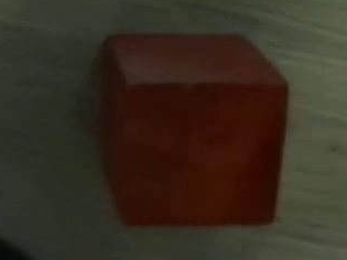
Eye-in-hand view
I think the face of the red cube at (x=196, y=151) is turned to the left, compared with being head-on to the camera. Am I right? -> no
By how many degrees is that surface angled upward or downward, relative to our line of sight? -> down by 19 degrees
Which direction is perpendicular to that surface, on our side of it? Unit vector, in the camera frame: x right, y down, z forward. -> x=0.17, y=0.29, z=-0.94
